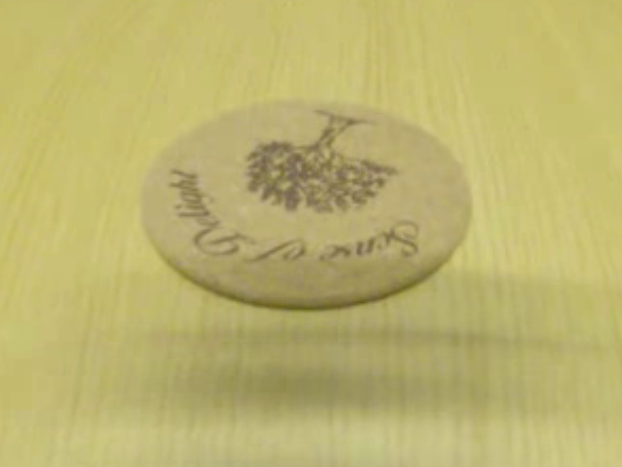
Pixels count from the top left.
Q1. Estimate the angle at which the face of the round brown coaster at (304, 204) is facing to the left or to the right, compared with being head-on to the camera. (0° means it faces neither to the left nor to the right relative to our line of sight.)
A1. Left by 1 degree

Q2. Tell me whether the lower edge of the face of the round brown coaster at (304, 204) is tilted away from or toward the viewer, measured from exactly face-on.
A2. Toward

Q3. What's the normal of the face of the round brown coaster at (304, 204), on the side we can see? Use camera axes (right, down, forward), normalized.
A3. [0.00, -0.64, -0.77]

